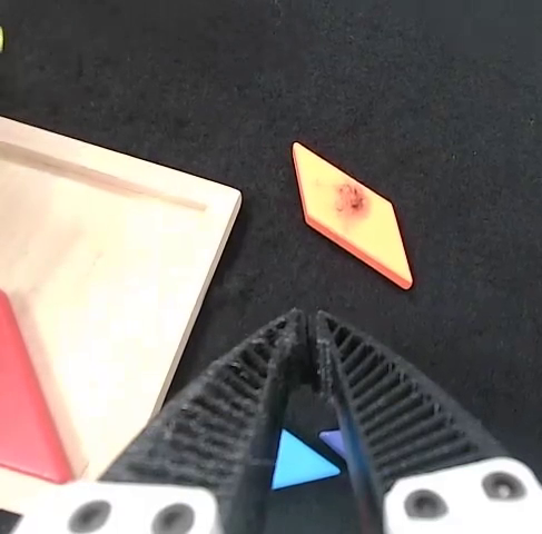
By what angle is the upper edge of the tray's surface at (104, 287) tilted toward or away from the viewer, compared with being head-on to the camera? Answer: away from the viewer by 22 degrees
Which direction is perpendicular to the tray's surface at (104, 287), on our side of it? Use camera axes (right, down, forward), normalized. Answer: (0.00, -0.39, -0.92)
